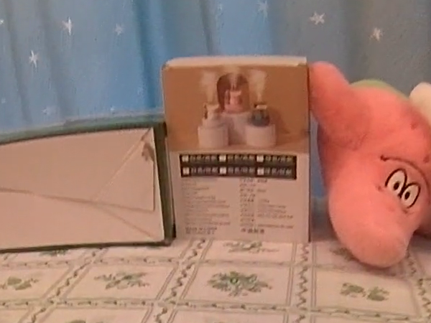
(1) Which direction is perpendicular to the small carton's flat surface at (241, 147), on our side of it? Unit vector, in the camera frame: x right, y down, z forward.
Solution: (-0.15, 0.18, -0.97)
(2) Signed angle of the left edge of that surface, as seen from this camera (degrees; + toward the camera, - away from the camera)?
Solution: -6
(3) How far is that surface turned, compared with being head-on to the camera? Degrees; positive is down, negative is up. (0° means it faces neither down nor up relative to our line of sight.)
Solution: 9
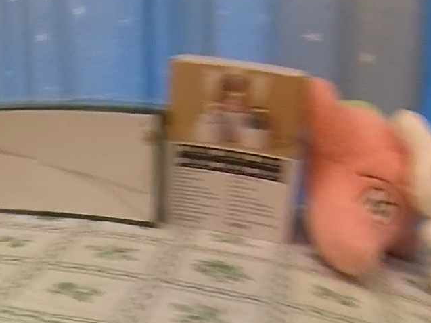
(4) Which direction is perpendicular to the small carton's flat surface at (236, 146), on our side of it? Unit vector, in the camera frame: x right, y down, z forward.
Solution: (-0.12, 0.15, -0.98)
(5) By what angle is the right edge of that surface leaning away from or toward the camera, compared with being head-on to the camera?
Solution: Toward the camera by 5 deg.
